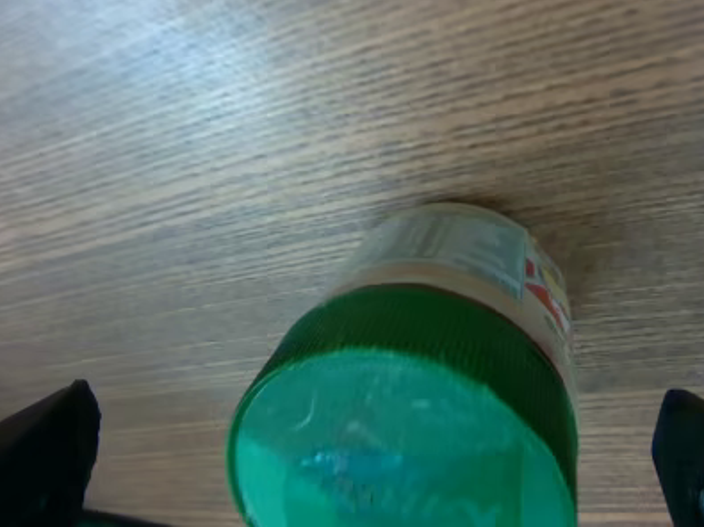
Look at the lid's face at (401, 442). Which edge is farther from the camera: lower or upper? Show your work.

Normal (right, down, forward): (-0.29, 0.37, -0.88)
Result: Lower.

